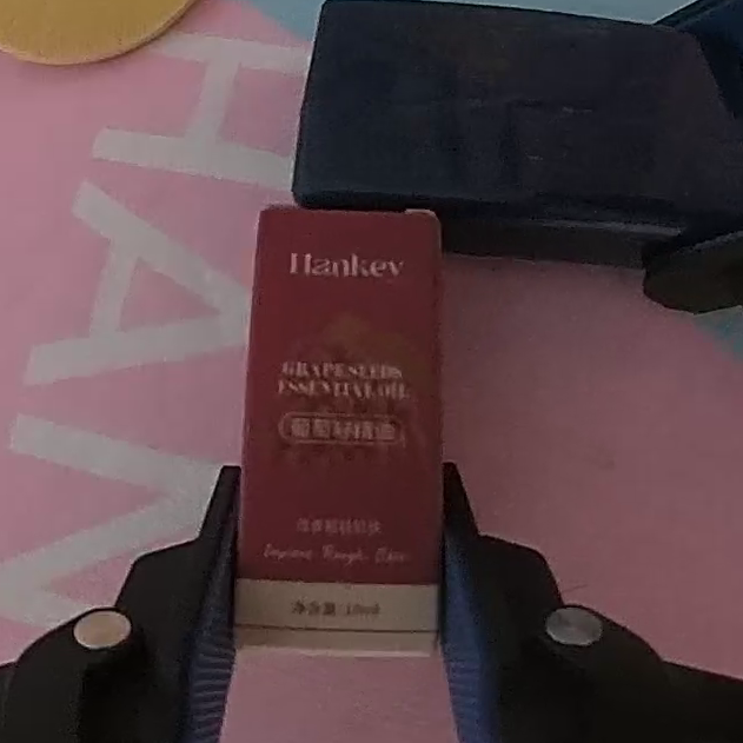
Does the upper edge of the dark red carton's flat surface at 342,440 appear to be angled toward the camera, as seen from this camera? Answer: no
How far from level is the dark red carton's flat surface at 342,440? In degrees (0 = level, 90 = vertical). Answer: 2°
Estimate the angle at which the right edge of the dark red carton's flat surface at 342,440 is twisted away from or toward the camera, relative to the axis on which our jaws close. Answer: 0°
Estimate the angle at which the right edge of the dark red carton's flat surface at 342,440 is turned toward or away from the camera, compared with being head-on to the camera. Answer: away from the camera by 1°
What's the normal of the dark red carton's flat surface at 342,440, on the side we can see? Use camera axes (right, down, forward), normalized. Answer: (0.06, -0.24, -0.97)
